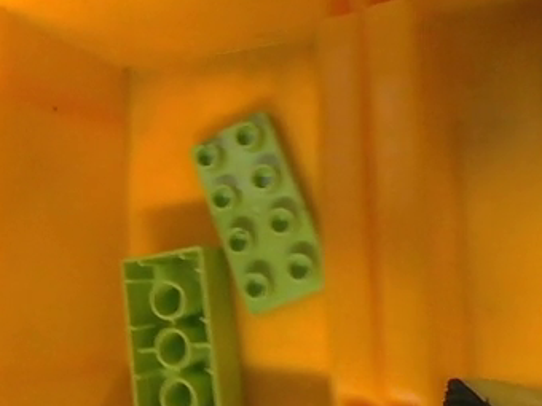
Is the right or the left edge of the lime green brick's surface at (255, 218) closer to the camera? the right edge
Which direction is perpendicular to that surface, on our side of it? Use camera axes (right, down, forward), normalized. [-0.35, -0.12, -0.93]
